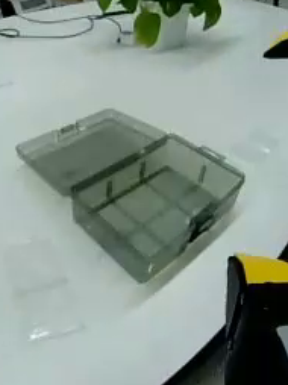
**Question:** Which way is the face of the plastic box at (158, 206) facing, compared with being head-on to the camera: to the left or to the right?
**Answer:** To the right

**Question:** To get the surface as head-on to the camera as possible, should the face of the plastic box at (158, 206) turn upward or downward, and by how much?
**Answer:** Turn it 43 deg downward

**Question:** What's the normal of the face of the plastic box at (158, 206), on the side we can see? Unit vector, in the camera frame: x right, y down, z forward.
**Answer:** x=0.11, y=-0.71, z=-0.69

